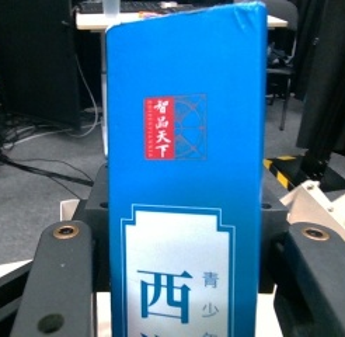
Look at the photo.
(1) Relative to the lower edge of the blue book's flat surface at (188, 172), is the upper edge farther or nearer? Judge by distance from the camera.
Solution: nearer
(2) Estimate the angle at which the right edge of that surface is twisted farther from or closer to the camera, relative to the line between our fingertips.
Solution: 14° closer
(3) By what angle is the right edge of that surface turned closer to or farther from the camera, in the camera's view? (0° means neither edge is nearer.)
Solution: 6° closer
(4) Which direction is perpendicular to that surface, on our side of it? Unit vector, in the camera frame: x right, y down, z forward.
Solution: [-0.15, 0.14, -0.98]
